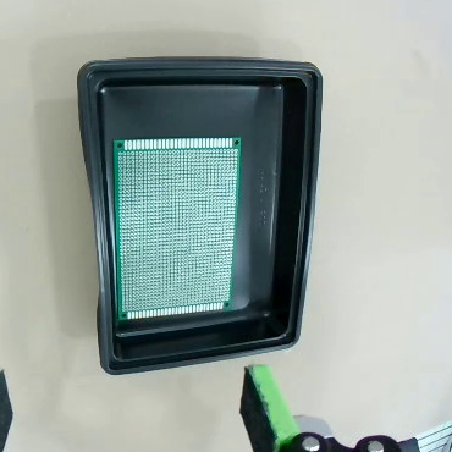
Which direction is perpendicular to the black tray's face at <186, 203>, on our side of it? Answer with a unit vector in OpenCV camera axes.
x=0.35, y=0.34, z=-0.87

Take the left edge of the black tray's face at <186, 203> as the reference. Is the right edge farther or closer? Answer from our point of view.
Farther.

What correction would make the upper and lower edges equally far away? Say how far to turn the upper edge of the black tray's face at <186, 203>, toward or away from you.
Turn it away from me by 17 degrees.

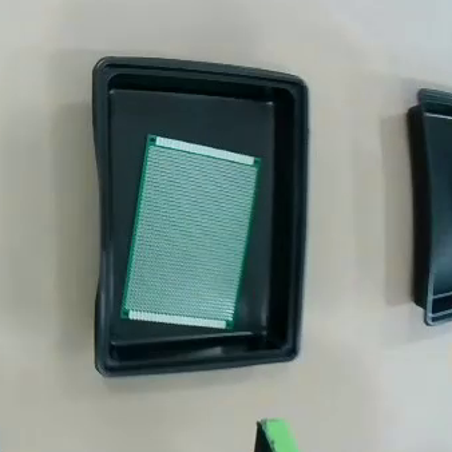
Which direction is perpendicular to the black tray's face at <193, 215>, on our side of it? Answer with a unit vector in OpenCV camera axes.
x=0.39, y=0.05, z=-0.92

